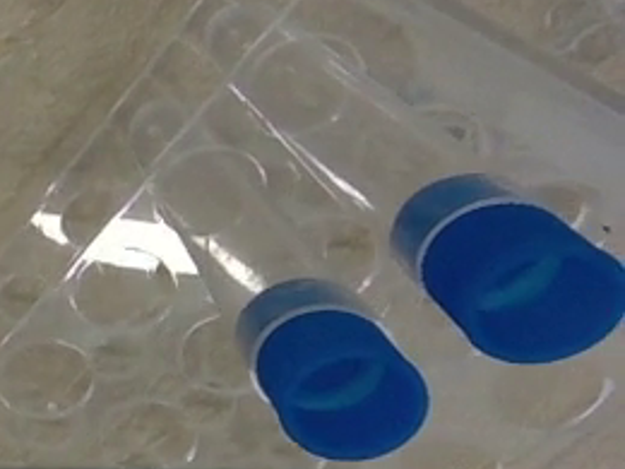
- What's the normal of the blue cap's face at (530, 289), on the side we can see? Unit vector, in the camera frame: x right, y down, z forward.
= [0.11, -0.08, -0.99]
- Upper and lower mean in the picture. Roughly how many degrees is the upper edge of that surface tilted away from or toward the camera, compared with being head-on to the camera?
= 2° away from the camera.
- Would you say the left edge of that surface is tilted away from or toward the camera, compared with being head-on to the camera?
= Toward the camera.
